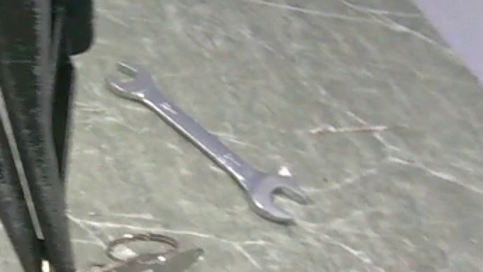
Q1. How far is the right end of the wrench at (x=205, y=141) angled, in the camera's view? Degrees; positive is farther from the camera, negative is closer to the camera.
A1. -19

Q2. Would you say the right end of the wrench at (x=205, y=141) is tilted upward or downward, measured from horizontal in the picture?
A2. Down.

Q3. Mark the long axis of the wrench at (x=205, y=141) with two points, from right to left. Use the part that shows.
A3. (x=297, y=217) and (x=116, y=67)

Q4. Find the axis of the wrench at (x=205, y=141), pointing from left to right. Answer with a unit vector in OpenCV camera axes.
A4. (0.73, 0.62, -0.29)

